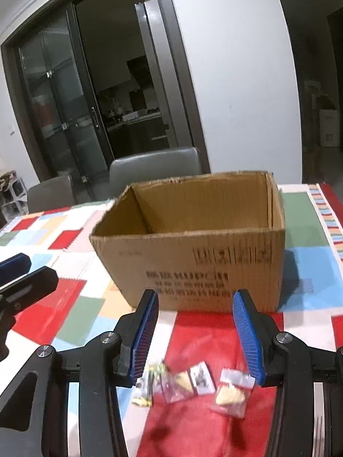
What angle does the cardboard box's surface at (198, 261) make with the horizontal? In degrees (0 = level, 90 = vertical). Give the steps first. Normal (right, down, forward): [-0.26, 0.61, -0.75]
Up: [-0.26, -0.80, -0.54]
Result: 89°
